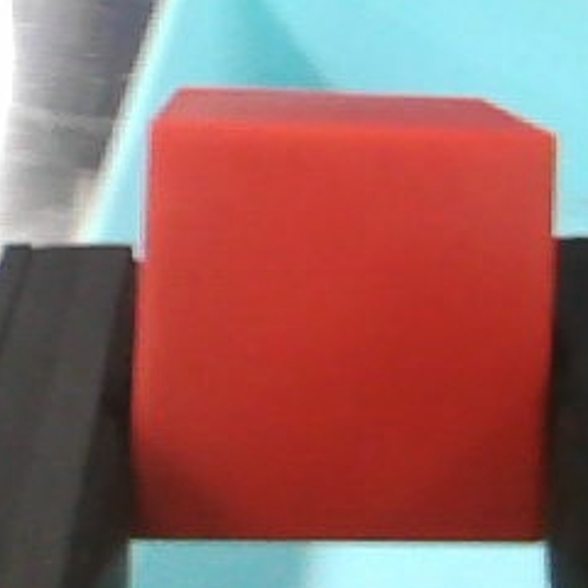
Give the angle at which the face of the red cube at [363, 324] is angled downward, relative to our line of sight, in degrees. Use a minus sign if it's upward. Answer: 23
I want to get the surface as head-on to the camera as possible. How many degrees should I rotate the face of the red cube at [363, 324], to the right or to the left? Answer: Turn it 8 deg left
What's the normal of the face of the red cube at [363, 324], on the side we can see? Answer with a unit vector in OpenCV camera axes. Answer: x=0.08, y=0.36, z=-0.93
